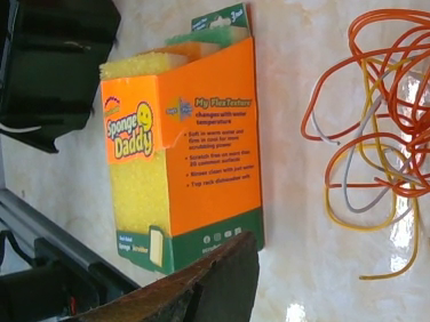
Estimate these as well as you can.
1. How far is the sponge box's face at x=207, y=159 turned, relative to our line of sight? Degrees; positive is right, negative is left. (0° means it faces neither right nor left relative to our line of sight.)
32
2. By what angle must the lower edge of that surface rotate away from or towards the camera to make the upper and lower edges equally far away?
turn it 3° towards the camera
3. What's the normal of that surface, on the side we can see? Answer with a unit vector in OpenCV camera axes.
[0.55, 0.05, -0.84]
